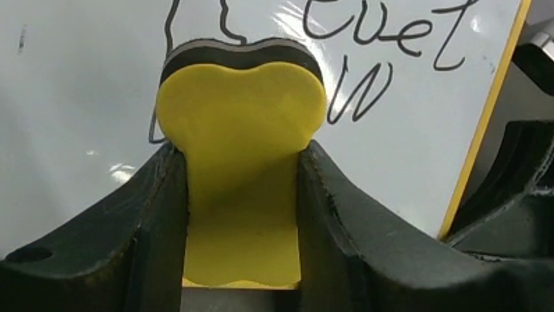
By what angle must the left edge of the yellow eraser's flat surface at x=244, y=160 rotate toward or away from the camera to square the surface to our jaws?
Turn it away from the camera by 1 degree.

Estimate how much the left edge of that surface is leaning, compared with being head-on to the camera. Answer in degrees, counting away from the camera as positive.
-1

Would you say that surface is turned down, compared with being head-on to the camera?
Yes.

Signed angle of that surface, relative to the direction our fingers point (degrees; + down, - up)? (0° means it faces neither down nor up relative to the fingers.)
-26

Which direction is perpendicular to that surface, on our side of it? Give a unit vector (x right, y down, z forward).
x=0.07, y=0.52, z=-0.85

